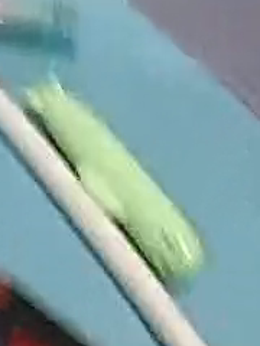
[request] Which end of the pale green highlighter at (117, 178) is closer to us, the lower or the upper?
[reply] Lower.
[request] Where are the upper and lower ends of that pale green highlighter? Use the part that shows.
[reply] (33, 82) and (197, 277)
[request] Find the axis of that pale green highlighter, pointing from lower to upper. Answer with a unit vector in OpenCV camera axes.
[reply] x=-0.55, y=-0.65, z=0.52
